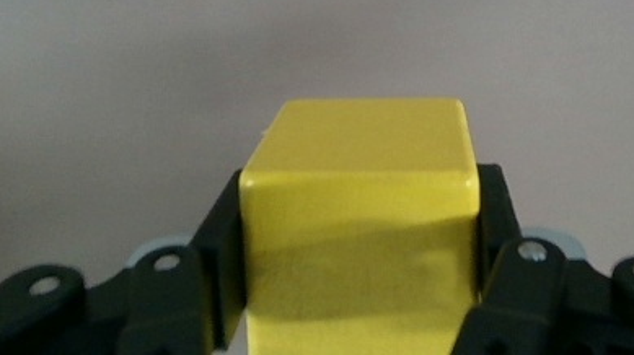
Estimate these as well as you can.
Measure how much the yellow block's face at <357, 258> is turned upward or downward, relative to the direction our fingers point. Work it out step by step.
Normal (right, down, forward): [-0.16, 0.43, -0.89]
Fingers: [0.12, -0.42, 0.90]
Result: Down by 1 deg.
